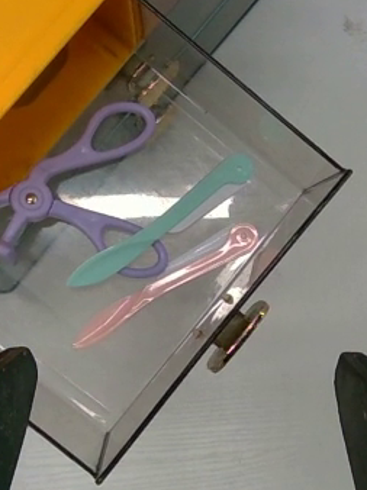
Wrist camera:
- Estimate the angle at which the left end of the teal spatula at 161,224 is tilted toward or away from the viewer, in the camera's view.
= Toward by 8 deg.
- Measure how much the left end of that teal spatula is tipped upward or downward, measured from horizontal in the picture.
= Down by 37 deg.
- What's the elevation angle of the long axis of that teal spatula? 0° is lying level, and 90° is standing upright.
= 5 deg.
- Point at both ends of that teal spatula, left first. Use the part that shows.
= 73,291 and 249,157
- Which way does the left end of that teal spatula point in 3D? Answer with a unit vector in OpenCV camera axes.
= (-0.78, 0.60, -0.15)
